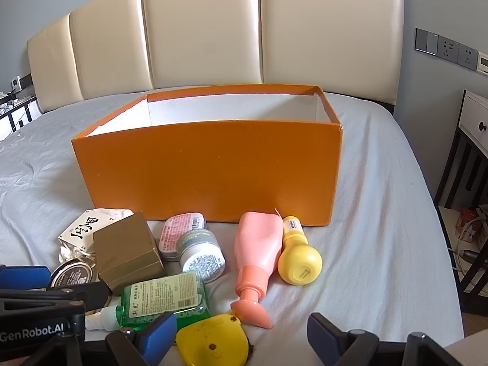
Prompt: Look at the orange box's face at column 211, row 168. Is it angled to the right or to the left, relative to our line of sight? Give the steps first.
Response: Normal (right, down, forward): x=-0.14, y=0.51, z=-0.85
Result: left

